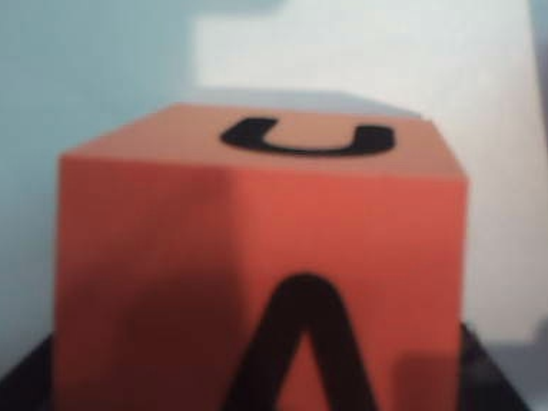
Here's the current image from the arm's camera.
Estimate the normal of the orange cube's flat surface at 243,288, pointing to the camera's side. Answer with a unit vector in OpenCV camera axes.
x=-0.11, y=0.24, z=-0.96
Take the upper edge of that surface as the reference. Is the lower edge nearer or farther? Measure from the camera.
Farther
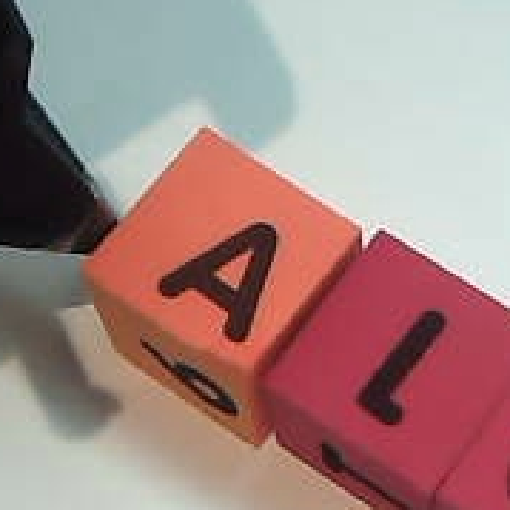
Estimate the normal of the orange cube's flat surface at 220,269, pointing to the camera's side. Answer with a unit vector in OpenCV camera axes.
x=-0.09, y=-0.47, z=-0.88
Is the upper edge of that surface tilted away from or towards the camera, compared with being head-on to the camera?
Away from the camera
